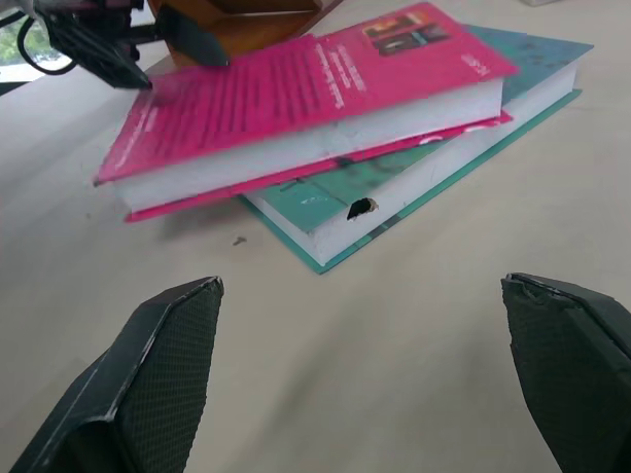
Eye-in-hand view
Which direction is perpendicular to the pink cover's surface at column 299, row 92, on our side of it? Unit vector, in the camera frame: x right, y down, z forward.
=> (-0.24, -0.71, -0.66)
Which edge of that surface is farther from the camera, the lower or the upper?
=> upper
